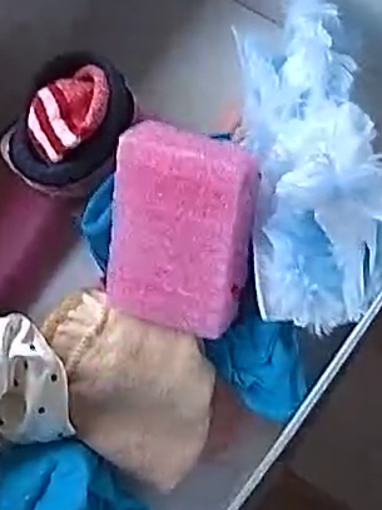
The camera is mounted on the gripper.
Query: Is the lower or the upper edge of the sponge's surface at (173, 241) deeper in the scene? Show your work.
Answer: Normal (right, down, forward): (-0.39, 0.36, -0.84)
Result: the lower edge
